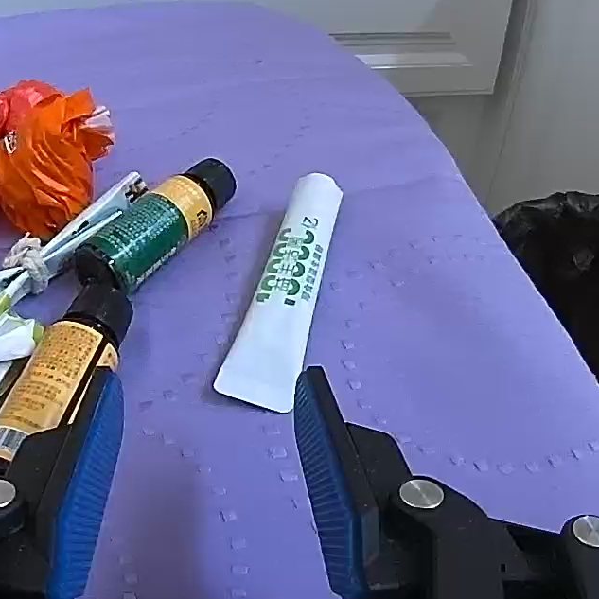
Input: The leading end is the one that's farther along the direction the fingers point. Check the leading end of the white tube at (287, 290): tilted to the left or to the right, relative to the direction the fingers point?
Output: To the right
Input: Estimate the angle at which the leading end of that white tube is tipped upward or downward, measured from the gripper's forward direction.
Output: Upward by 35 degrees
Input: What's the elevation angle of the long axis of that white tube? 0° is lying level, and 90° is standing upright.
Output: 7 degrees
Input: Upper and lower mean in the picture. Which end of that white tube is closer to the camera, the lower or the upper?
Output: The lower end
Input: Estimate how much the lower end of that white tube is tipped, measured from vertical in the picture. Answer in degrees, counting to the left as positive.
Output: 19
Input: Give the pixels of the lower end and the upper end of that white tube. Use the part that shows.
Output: (247, 405) and (325, 174)
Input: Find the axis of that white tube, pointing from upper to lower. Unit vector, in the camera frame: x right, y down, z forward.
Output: (-0.25, 0.78, -0.58)
